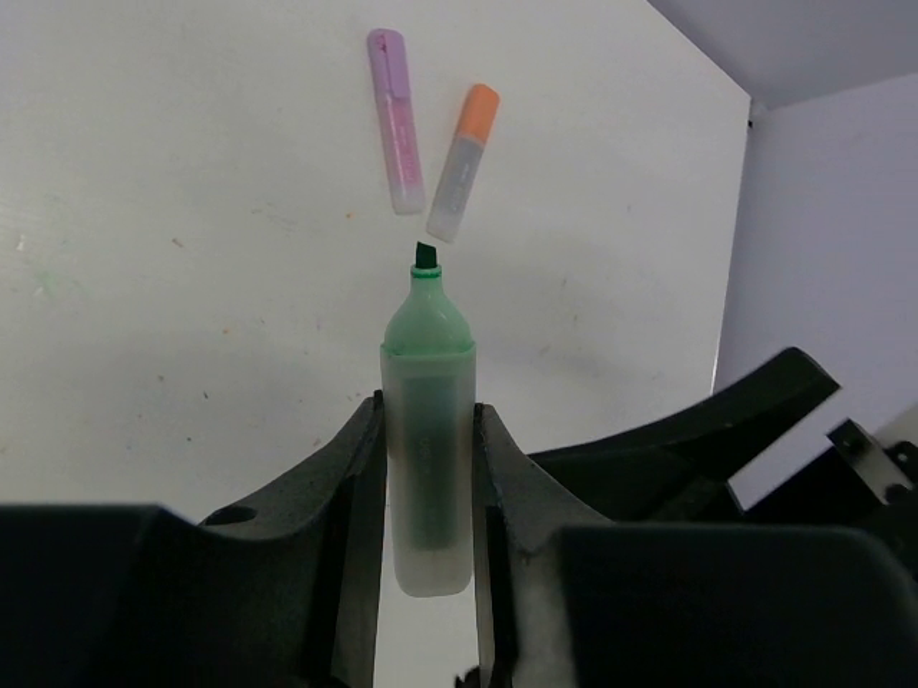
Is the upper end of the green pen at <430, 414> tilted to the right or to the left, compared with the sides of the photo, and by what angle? Left by 1 degree
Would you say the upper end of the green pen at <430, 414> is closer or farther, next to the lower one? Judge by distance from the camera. Closer
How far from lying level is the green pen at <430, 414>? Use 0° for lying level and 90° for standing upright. 12 degrees
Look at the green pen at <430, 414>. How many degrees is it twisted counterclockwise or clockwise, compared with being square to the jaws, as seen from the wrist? 0 degrees
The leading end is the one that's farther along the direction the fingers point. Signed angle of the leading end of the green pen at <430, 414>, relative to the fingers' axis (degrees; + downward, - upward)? -60
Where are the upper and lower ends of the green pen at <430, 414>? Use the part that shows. <427, 244> and <433, 596>
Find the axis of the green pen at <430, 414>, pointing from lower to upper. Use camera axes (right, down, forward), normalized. [0.00, -0.94, -0.34]
